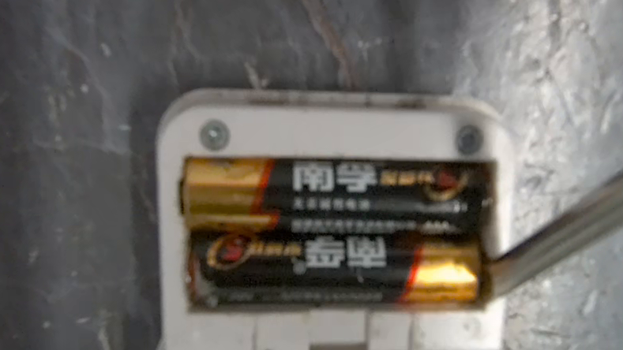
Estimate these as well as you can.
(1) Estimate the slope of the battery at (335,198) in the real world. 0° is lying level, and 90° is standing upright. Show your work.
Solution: Ends: right (489,202); left (181,194)
Axis, left to right (right, down, forward): [1.00, 0.03, 0.08]
Up: [0.05, 0.15, -0.99]
Result: 1°
